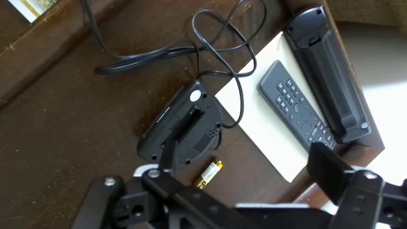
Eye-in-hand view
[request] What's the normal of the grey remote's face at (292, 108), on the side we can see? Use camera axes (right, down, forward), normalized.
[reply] (0.51, 0.09, -0.86)
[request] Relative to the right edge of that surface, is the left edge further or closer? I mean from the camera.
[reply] Closer.
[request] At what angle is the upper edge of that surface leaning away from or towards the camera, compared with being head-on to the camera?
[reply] Towards by 7°.
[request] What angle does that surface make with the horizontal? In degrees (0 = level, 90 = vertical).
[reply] 15°.
